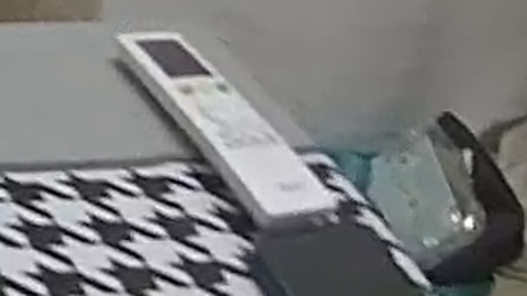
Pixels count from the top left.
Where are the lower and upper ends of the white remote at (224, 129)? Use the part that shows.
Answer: (307, 243) and (133, 19)
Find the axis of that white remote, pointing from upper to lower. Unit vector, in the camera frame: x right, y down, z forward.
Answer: x=0.49, y=0.53, z=-0.69
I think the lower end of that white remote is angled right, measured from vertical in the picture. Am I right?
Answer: Yes
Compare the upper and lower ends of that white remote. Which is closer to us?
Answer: The lower end
